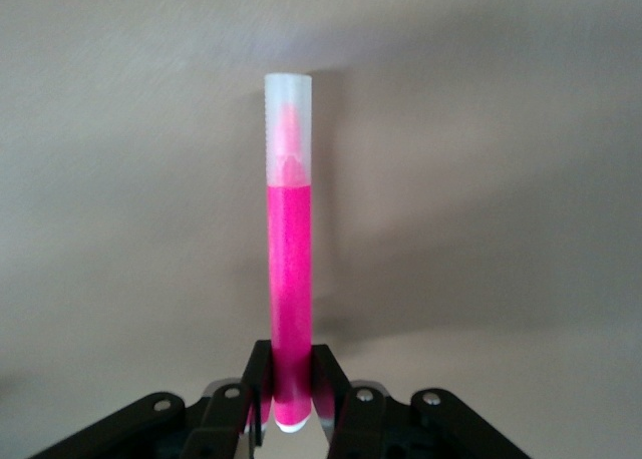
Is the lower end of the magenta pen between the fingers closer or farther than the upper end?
farther

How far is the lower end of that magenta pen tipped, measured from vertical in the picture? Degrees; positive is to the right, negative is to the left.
1

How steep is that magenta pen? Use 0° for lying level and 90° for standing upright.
12 degrees

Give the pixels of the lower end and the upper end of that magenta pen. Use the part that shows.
(292, 432) and (288, 73)

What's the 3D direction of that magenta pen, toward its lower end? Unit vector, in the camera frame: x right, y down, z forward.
x=0.00, y=0.98, z=0.20

